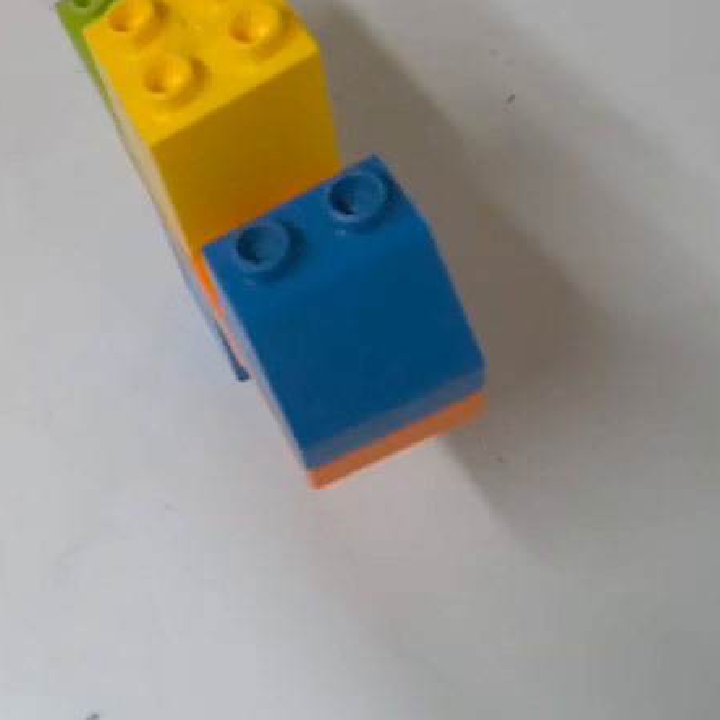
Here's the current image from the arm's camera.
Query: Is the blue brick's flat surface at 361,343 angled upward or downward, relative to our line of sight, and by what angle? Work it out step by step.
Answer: Normal (right, down, forward): (0.35, 0.36, -0.87)
Result: Down by 22 deg.
